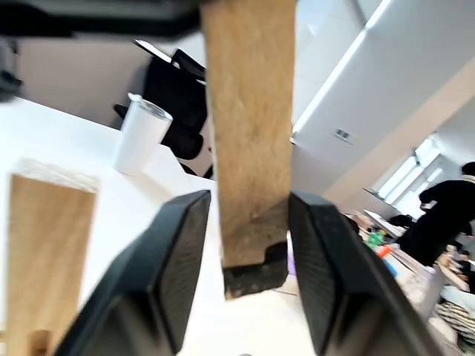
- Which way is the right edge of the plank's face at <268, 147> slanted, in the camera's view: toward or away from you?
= Away
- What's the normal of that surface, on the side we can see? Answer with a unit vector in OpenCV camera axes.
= x=0.12, y=0.19, z=-0.97
